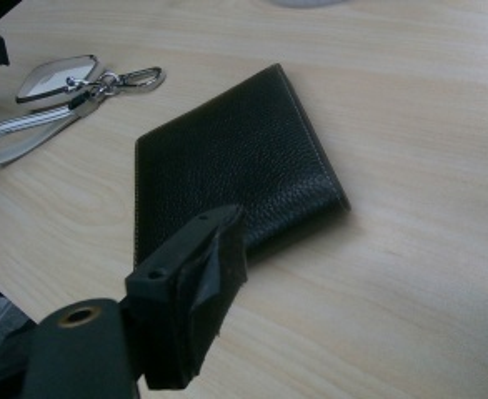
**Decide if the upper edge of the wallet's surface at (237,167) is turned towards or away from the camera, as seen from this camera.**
away

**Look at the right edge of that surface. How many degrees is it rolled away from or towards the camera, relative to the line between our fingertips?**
towards by 18°

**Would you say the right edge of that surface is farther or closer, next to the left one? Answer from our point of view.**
closer

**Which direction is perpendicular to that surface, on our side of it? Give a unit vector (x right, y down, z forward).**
x=-0.51, y=-0.49, z=-0.70

